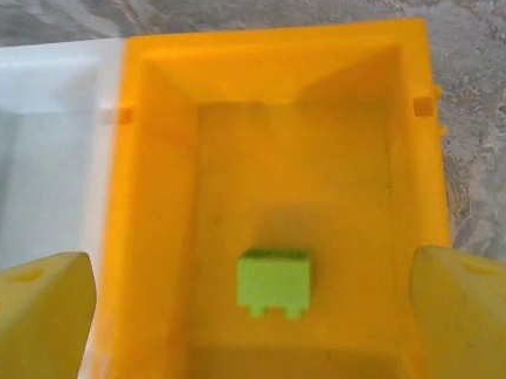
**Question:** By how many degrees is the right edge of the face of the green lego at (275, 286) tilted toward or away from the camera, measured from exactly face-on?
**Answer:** 6 degrees toward

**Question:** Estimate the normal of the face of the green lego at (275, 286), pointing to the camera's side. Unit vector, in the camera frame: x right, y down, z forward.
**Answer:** (-0.15, -0.03, -0.99)

